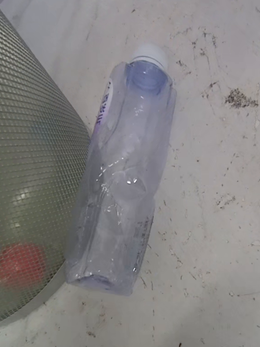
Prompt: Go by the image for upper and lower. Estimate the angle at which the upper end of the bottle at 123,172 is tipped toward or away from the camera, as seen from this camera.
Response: 28 deg away from the camera

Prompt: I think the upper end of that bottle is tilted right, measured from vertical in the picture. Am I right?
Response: yes

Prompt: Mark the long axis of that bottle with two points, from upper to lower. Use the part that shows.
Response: 154,45 and 95,289

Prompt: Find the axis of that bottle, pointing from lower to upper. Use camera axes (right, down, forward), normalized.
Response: [0.23, -0.88, 0.42]

